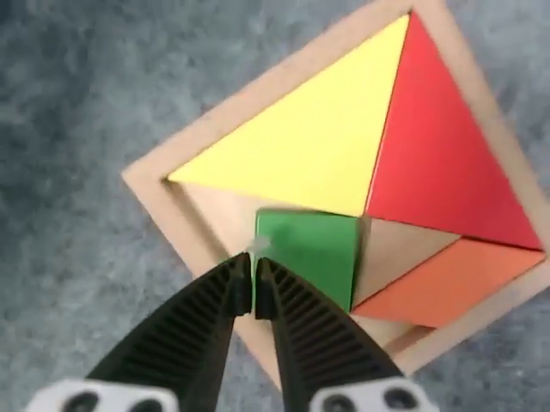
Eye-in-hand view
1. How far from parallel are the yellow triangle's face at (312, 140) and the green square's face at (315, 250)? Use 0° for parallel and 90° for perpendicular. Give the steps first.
Normal (right, down, forward): x=0.02, y=0.15, z=-0.99
Other normal: x=0.02, y=0.15, z=-0.99
Result: 0°
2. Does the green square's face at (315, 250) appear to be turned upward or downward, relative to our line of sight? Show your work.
Normal (right, down, forward): x=0.02, y=0.15, z=-0.99
Result: down
